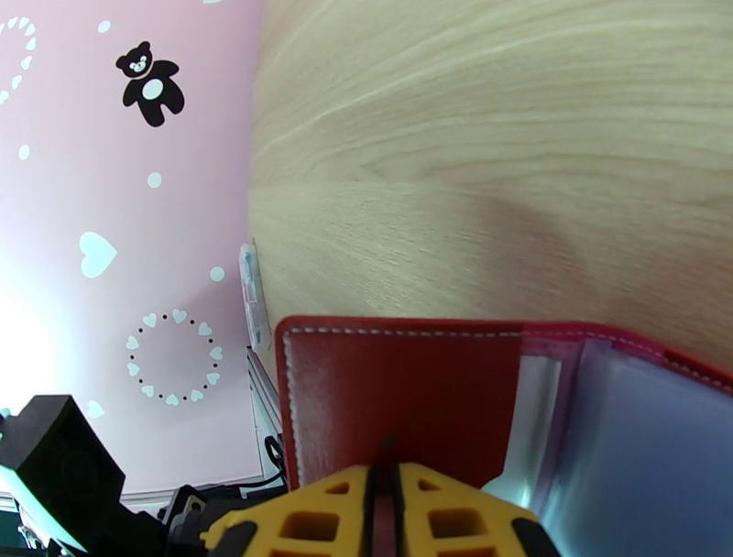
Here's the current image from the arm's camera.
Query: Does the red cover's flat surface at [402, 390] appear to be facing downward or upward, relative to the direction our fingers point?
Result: Up.
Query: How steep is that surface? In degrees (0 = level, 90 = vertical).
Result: 58 degrees.
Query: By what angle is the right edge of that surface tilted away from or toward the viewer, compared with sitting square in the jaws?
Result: 3 degrees toward.
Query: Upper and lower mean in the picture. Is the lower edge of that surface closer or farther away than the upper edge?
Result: Farther away.
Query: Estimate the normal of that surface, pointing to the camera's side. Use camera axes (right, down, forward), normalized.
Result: (-0.08, 0.10, -0.99)
